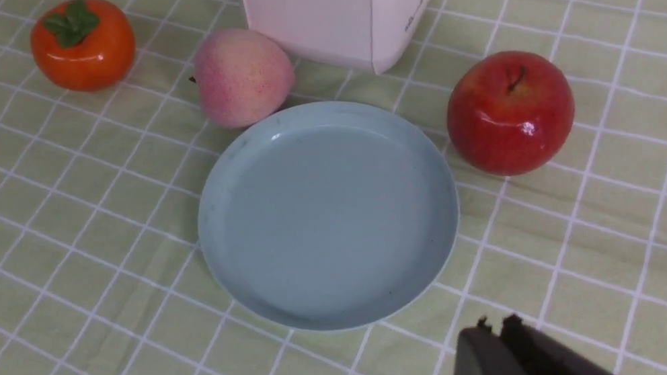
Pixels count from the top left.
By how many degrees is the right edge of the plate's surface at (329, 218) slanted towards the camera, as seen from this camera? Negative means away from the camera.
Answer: 7
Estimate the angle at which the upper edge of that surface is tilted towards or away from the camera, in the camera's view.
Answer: away by 27°
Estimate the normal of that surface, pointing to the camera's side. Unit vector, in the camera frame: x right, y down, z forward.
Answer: x=-0.10, y=-0.49, z=-0.87
